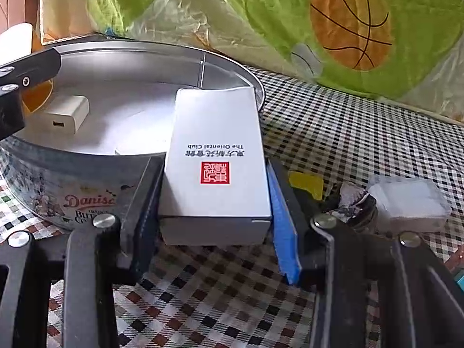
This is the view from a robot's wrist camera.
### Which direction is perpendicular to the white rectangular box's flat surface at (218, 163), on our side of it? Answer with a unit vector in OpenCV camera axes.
(0.04, -0.59, -0.81)

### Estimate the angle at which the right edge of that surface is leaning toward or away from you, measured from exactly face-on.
0 degrees

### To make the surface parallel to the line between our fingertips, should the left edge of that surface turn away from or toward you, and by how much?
turn it 1 degree toward me

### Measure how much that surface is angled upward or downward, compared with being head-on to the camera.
38 degrees up

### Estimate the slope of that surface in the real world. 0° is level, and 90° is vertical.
18 degrees

